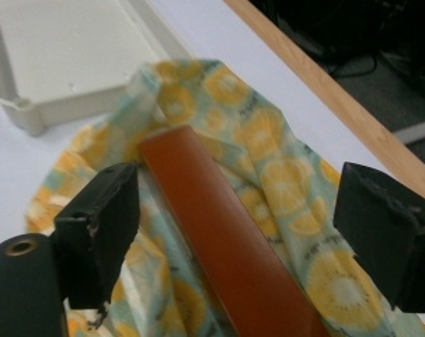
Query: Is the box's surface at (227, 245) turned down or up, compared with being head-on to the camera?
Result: up
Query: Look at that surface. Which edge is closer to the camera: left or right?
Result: the left edge
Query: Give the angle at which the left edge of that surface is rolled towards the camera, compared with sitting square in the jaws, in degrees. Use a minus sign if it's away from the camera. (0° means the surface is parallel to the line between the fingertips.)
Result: 6
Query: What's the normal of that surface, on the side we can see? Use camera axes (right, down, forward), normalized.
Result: (0.12, -0.57, -0.82)
